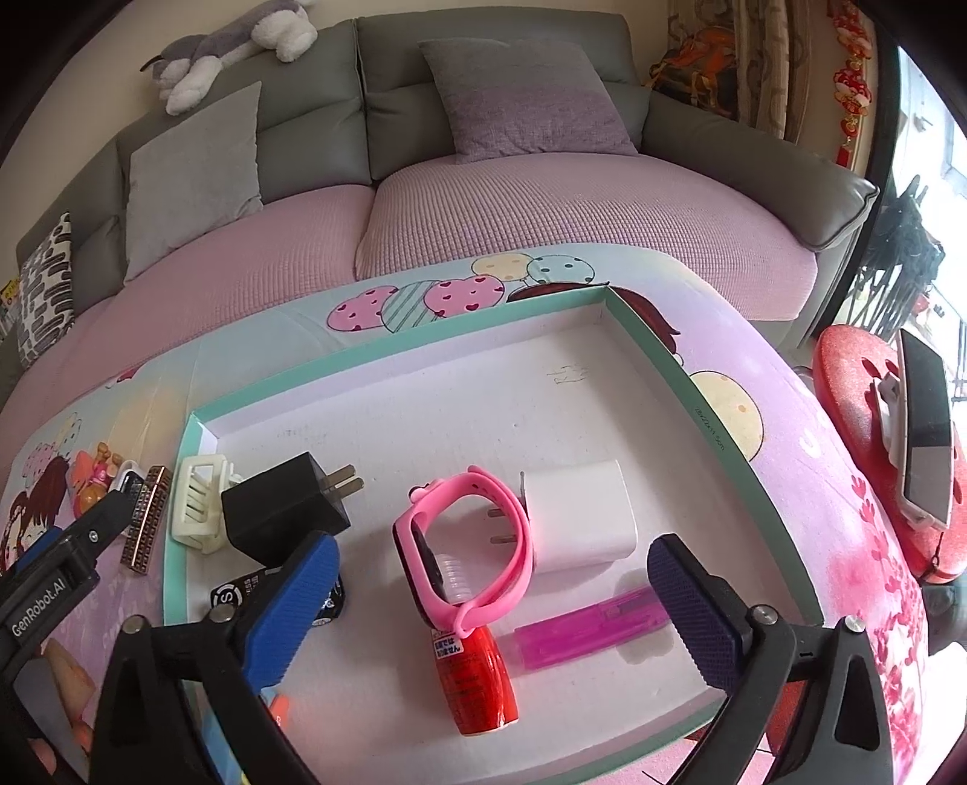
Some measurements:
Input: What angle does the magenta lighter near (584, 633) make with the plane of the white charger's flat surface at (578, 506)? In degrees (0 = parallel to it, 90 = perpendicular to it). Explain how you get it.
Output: Ends: right (663, 602); left (502, 657)
Axis, left to right (right, down, forward): x=0.97, y=-0.24, z=0.07
Other normal: x=-0.08, y=-0.63, z=-0.77
Result: 1 degree
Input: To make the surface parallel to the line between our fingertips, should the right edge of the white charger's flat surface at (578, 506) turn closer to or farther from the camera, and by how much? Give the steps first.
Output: Normal (right, down, forward): x=-0.08, y=-0.63, z=-0.77
Line between the fingertips: x=1.00, y=0.00, z=-0.02
Result: Turn it 4 degrees farther from the camera
